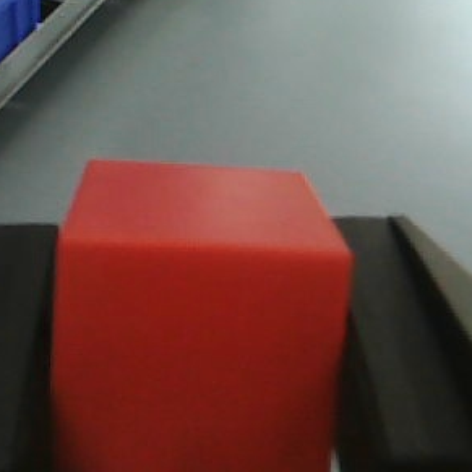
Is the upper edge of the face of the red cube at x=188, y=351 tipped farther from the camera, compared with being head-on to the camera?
No
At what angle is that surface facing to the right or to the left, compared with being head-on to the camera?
Right by 3 degrees
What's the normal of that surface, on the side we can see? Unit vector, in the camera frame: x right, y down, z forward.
[0.10, 0.44, -0.89]
